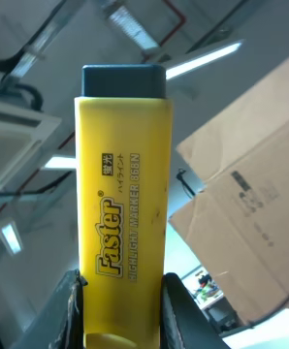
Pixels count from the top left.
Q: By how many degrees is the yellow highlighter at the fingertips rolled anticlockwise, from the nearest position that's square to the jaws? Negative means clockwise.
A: 1
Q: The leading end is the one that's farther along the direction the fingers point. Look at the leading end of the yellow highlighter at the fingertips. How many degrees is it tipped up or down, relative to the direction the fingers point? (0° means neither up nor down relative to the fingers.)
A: 73 deg up
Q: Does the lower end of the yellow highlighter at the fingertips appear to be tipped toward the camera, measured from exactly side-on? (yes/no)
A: no
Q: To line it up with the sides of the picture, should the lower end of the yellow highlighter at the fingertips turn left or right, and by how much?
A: turn it 1 deg left
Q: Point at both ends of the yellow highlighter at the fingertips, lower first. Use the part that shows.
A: (127, 348) and (121, 65)
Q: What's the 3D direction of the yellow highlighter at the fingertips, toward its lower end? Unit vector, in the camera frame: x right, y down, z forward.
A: x=0.01, y=0.99, z=0.14
